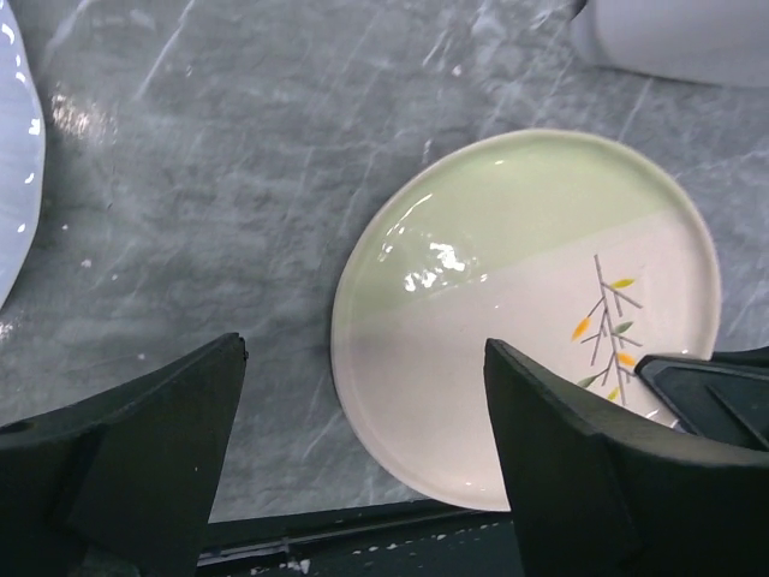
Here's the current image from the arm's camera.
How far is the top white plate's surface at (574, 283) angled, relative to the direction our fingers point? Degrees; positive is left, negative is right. -8
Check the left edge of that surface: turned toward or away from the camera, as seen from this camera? toward
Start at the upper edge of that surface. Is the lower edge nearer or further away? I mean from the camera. further away
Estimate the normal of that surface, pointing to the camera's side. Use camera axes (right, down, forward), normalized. x=0.10, y=0.20, z=-0.98
